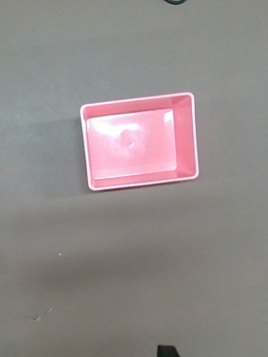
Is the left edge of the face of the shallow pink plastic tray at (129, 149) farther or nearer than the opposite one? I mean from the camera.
Nearer.

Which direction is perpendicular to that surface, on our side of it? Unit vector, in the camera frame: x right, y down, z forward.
(0.17, 0.06, -0.98)

